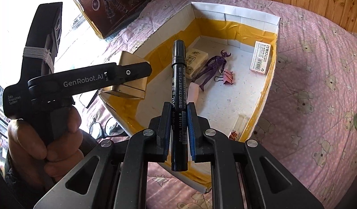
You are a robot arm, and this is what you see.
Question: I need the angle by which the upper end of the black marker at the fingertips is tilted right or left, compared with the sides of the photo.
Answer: 1° left

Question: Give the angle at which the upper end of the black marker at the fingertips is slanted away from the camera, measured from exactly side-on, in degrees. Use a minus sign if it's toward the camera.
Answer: 20

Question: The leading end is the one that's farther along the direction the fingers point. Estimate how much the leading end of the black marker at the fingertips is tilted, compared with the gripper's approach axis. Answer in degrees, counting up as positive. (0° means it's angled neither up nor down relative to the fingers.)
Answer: 45

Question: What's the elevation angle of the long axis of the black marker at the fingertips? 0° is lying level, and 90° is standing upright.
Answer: 8°

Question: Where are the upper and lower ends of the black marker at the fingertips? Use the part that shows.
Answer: (178, 39) and (180, 171)

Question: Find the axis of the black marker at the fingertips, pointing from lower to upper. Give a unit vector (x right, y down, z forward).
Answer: x=-0.01, y=-0.96, z=0.28

